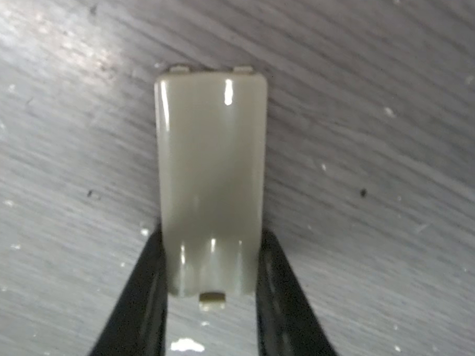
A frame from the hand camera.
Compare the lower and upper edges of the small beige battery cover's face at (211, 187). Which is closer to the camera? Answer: upper
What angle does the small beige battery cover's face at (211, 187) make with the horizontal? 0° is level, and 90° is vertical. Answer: 8°
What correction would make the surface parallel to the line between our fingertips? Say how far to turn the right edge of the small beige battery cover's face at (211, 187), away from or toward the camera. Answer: turn it 1° away from the camera
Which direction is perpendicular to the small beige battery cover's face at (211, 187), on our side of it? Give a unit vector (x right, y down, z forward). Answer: (0.06, 0.58, -0.82)
